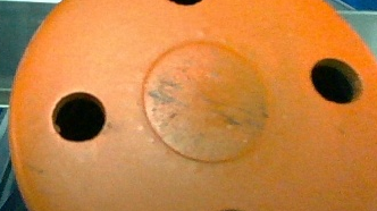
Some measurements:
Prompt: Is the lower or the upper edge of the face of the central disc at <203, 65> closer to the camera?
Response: Lower.

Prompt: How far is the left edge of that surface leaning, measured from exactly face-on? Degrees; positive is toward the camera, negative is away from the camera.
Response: 9

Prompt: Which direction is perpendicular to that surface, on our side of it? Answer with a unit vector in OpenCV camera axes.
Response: x=0.12, y=-0.20, z=-0.97

